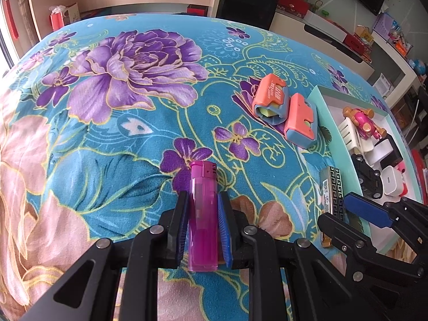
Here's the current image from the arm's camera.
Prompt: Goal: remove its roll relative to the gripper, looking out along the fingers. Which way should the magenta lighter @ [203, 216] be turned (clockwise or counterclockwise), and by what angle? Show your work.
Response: Ends: upper [203, 160]; lower [204, 272]
Axis, lower to upper (right, down, forward): [-0.03, -0.93, 0.36]
Fingers: [-0.08, -0.32, 0.94]
Result: 0 deg

